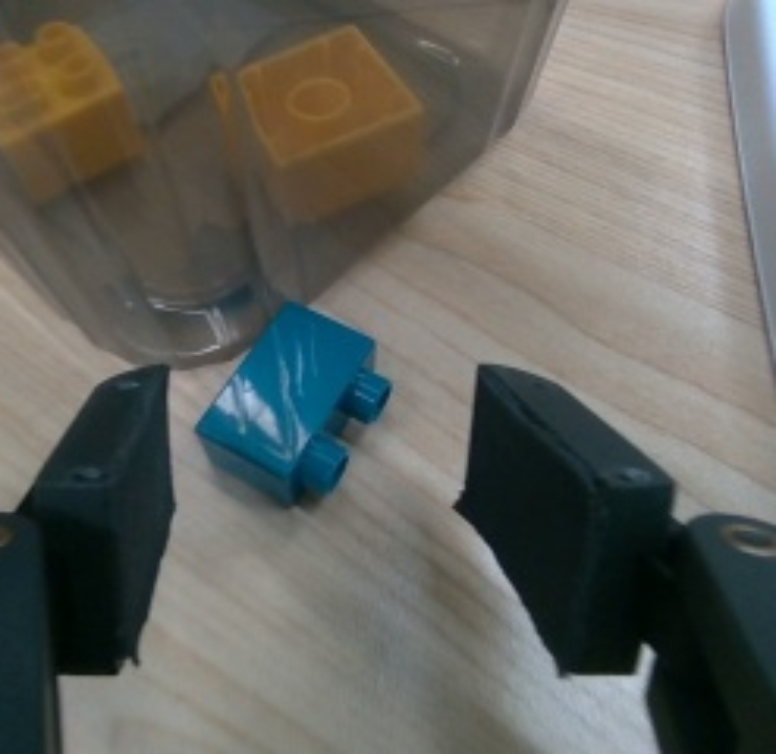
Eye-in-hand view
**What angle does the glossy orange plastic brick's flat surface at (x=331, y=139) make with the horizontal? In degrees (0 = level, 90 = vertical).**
87 deg.

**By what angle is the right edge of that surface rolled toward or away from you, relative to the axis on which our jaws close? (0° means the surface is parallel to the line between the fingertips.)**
Away by 41 deg.

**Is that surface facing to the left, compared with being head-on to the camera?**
Nope.

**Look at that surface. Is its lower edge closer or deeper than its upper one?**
Deeper.

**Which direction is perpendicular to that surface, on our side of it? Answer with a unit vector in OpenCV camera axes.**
x=0.71, y=0.65, z=-0.27

